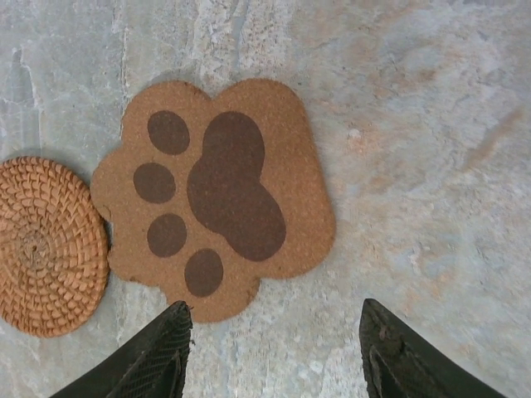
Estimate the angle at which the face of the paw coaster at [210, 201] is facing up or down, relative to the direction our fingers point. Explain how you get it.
Normal (right, down, forward): x=-0.28, y=0.07, z=-0.96
Fingers: x=0.02, y=-0.44, z=0.90
Result: 22° up
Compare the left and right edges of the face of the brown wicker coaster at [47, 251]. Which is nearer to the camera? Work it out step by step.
Normal (right, down, forward): x=-0.30, y=0.08, z=-0.95
Result: the right edge
